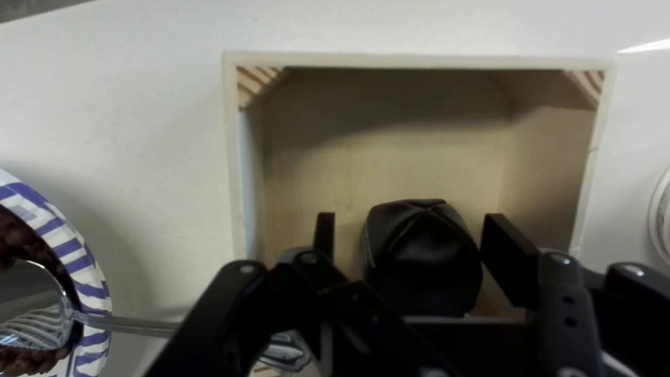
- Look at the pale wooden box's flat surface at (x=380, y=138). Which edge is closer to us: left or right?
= left
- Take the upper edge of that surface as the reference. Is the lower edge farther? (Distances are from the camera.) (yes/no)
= yes
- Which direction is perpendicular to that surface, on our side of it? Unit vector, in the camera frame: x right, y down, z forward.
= [0.07, 0.30, -0.95]
